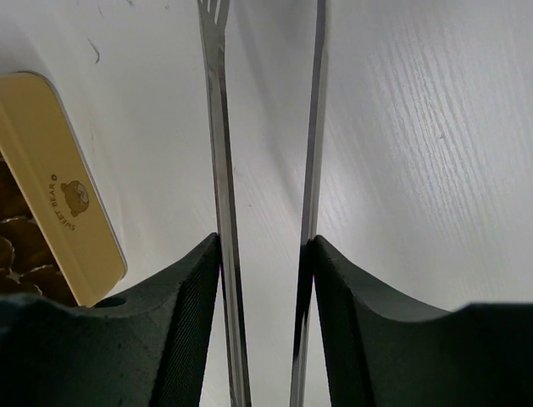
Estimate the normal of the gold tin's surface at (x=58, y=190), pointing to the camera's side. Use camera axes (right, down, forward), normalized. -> [0.97, -0.10, -0.24]
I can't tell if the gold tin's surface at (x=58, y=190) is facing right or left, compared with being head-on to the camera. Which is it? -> Right
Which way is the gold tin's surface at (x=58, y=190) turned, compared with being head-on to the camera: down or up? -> Up
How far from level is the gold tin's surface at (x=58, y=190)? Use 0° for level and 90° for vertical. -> 89°
